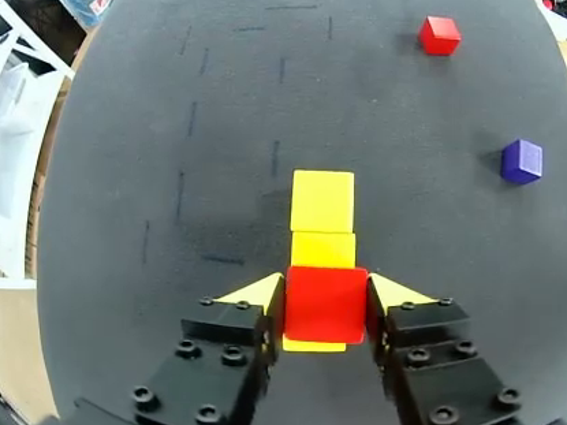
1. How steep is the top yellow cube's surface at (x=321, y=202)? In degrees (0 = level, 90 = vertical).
2°
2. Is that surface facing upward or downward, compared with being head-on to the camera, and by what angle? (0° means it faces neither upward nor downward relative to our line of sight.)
8° up
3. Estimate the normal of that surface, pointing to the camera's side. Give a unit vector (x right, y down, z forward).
x=-0.09, y=-0.10, z=-0.99
